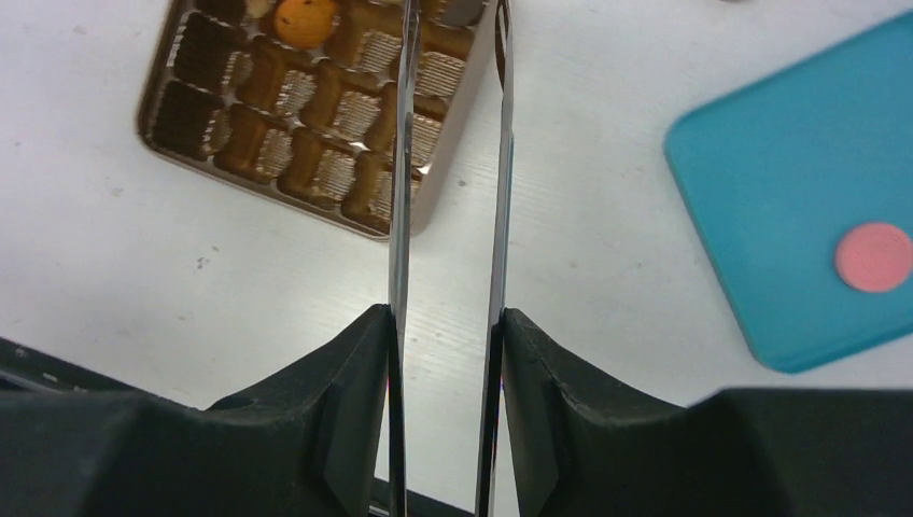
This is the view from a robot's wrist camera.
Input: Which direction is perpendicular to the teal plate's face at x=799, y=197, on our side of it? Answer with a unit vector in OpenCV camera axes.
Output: (-0.08, 0.06, -1.00)
